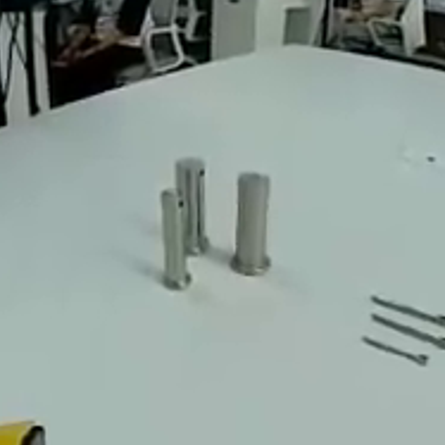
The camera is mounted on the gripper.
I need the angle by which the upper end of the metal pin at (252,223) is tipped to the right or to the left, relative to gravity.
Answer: 0 deg
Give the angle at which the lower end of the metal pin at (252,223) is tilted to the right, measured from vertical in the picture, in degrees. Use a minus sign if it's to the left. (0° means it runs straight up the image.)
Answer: -3
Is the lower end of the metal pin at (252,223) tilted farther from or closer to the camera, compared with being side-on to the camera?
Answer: farther from the camera
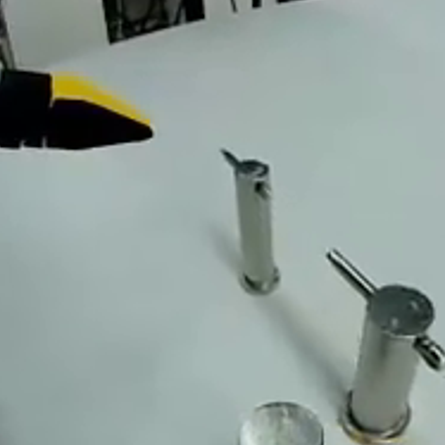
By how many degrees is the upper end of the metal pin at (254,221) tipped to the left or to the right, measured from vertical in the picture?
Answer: to the left by 4 deg
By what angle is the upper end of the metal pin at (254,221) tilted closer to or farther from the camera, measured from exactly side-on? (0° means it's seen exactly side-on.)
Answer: closer to the camera by 40 deg
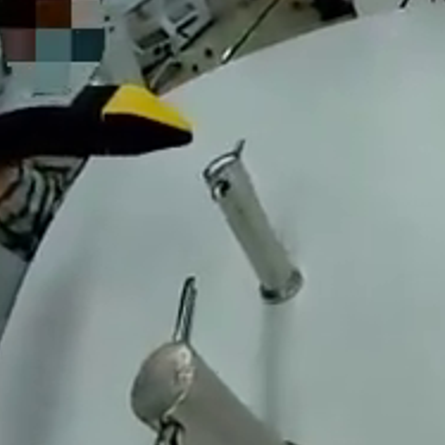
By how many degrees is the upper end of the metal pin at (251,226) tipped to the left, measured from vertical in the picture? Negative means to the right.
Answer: 27
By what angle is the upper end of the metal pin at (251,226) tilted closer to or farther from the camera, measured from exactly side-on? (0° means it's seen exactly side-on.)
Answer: closer to the camera by 34 deg
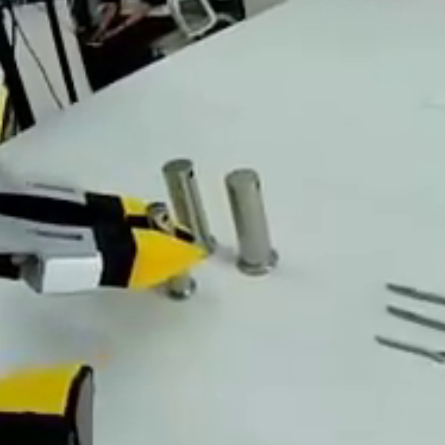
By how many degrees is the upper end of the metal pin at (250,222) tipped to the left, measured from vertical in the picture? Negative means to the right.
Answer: 11
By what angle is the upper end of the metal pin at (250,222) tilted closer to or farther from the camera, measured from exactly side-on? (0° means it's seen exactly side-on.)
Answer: closer to the camera by 34 deg
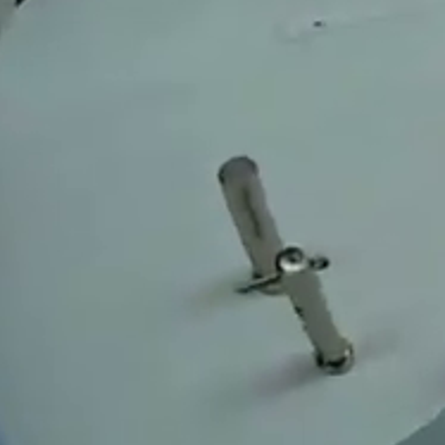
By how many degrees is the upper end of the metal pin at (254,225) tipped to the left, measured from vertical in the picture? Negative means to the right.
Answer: 15
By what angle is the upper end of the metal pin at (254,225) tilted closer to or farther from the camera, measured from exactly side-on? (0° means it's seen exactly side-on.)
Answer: closer to the camera by 40 deg
